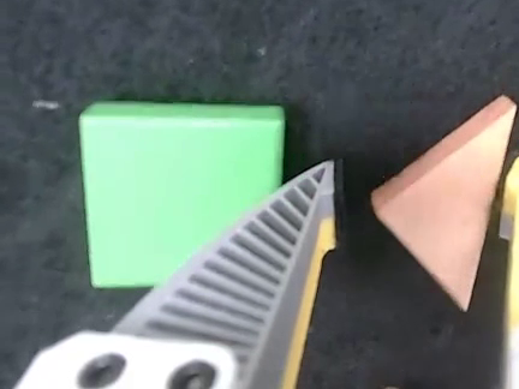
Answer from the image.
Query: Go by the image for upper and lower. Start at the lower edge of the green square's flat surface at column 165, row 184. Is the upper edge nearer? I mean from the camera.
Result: yes
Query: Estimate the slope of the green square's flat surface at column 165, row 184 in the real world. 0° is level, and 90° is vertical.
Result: 3°
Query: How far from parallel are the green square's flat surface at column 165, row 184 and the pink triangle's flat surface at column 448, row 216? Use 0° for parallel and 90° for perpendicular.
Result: 1°
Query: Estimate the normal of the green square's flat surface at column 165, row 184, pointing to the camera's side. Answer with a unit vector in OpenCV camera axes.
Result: [-0.04, 0.45, -0.89]
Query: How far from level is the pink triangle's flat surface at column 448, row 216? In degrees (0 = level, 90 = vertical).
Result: 4°
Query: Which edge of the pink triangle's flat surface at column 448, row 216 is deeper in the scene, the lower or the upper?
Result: lower
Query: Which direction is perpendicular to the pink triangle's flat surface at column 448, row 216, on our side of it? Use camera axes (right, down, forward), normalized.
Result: [-0.03, 0.44, -0.90]
